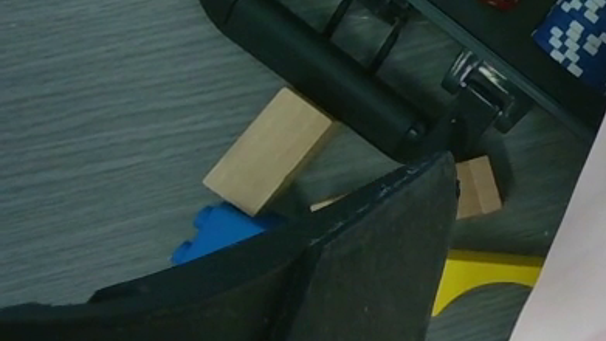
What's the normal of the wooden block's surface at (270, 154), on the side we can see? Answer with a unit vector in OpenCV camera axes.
(-0.32, 0.04, -0.95)

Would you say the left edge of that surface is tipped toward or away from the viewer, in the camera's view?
Away

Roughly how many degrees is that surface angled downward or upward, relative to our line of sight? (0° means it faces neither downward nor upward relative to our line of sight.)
1 deg down

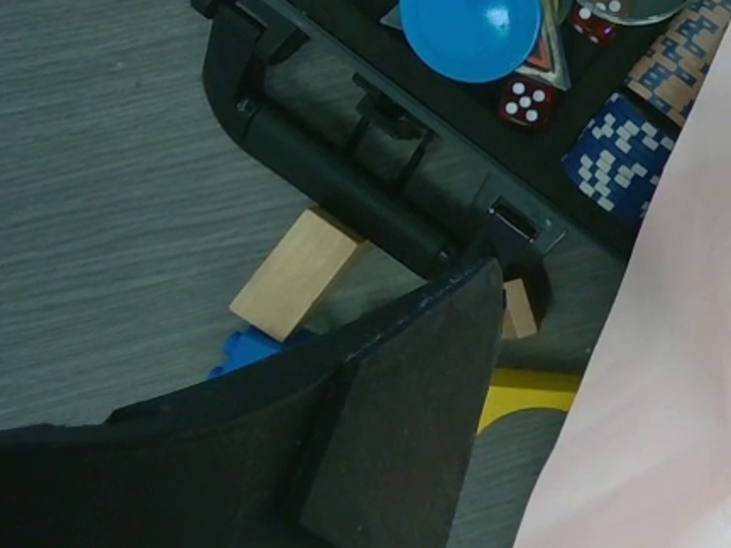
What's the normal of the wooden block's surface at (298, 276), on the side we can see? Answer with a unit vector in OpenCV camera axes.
(-0.33, 0.15, -0.93)

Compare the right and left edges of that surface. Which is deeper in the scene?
Left

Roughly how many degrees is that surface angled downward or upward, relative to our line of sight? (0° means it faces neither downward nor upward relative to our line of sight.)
9 deg down

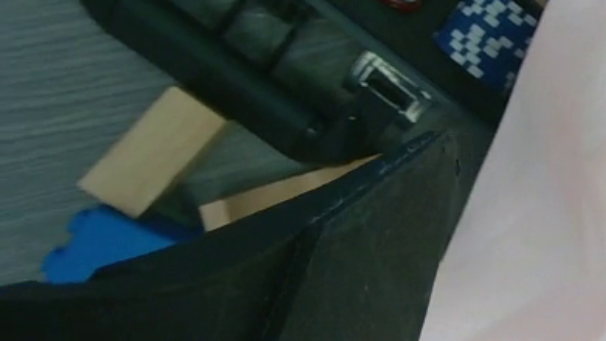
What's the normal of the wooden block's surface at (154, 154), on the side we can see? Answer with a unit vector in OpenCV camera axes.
(-0.19, 0.06, -0.98)

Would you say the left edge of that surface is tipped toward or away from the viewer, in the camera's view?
Away

